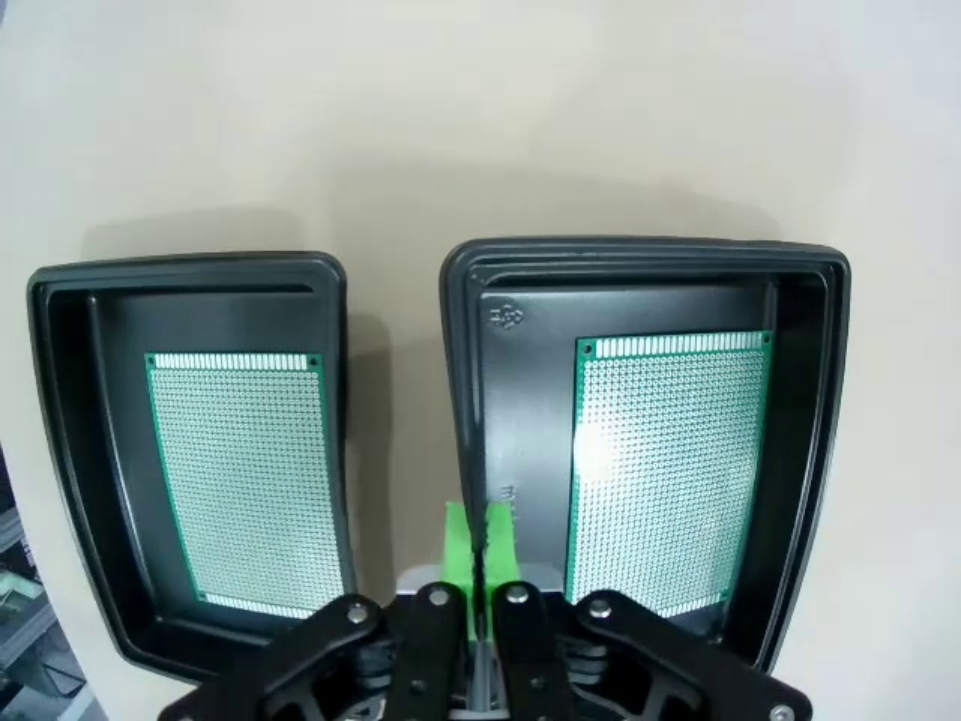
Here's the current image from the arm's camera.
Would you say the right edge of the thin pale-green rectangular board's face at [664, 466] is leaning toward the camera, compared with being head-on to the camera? No.
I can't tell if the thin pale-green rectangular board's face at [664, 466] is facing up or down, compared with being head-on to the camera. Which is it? Down.
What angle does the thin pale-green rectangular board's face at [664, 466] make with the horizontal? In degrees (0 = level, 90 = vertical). 7°.
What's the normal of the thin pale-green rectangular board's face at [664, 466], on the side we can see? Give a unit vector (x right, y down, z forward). x=0.09, y=0.22, z=-0.97
